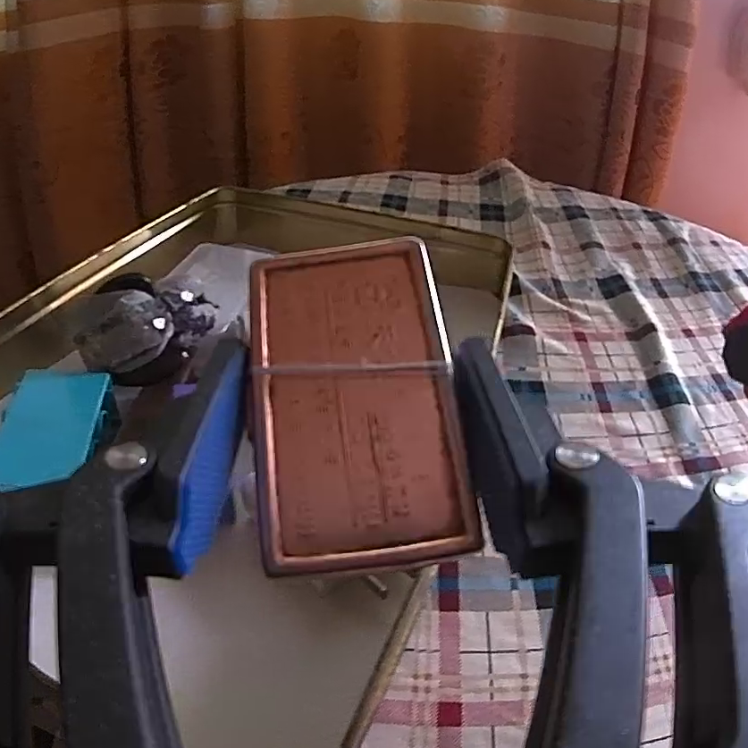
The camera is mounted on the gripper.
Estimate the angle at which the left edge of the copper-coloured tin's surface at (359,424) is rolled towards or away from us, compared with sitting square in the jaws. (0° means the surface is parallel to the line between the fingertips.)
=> Away by 5°.
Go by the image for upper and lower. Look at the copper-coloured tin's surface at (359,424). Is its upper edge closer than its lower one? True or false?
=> False.
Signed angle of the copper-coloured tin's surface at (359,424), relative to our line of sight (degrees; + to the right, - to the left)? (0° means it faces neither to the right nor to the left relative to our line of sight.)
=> -4
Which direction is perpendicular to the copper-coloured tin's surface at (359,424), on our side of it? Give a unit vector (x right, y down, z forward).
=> [-0.04, -0.42, -0.91]
